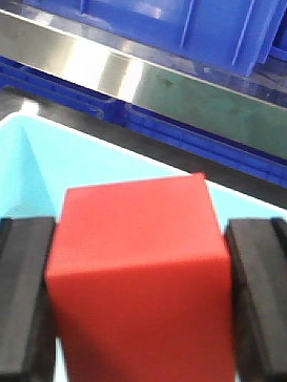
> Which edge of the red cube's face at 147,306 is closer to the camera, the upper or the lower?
the upper edge
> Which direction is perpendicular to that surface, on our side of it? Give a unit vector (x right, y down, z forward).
x=0.07, y=0.53, z=-0.84
